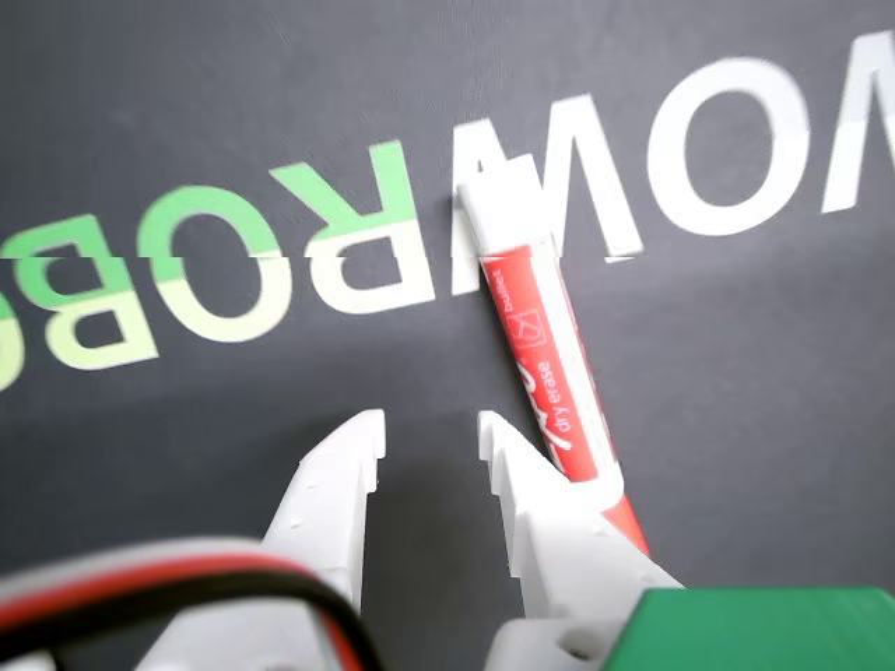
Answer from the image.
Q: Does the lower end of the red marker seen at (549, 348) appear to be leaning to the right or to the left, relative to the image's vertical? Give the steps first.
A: Ends: lower (622, 556); upper (486, 170)
Result: Right
